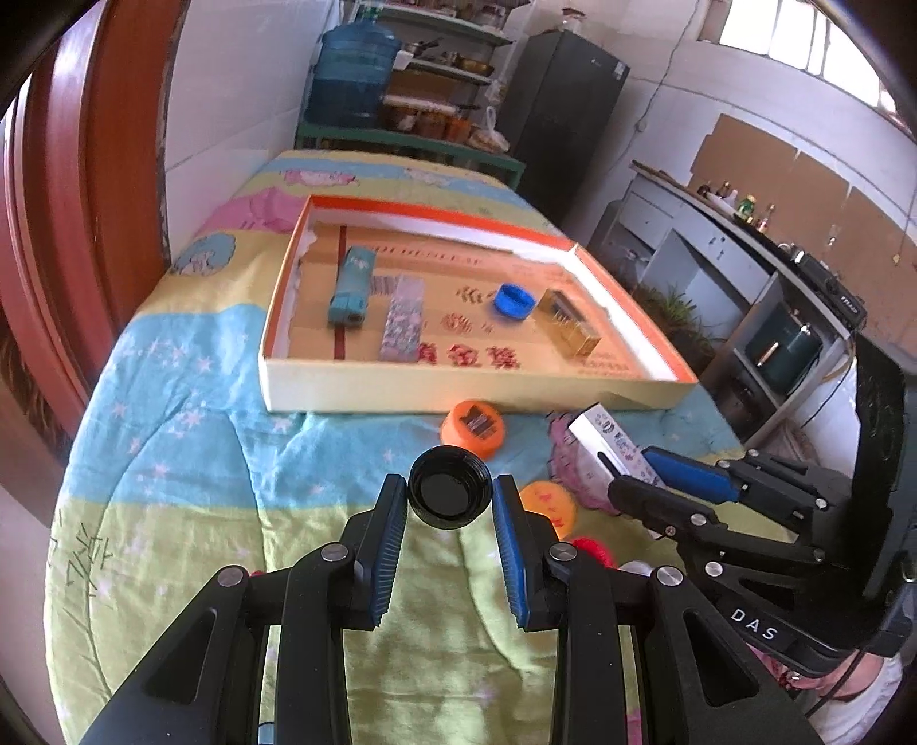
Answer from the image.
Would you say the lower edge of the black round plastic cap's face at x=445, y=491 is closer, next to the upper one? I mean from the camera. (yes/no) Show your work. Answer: Normal (right, down, forward): (0.27, -0.52, -0.81)
Result: Yes.
